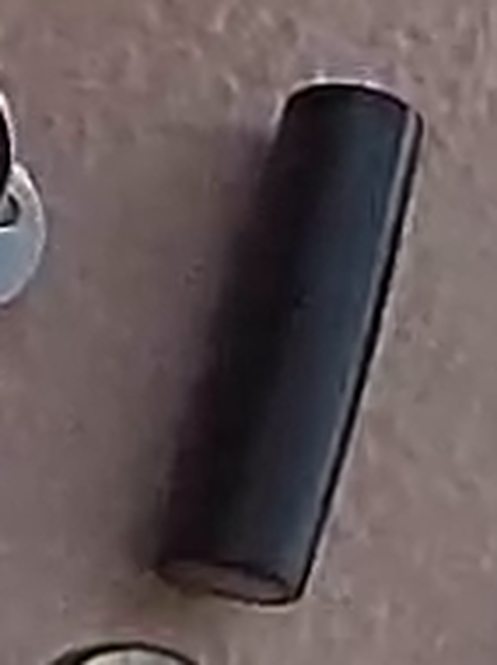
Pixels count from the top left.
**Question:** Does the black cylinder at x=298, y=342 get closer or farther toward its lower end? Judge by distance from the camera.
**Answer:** closer

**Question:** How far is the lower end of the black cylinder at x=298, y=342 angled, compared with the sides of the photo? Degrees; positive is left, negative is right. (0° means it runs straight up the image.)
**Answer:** 14

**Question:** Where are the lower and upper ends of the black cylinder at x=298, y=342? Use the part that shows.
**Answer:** x=224, y=596 and x=356, y=85

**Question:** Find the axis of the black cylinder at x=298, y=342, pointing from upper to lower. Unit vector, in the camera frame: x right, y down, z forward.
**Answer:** (-0.22, 0.93, -0.30)

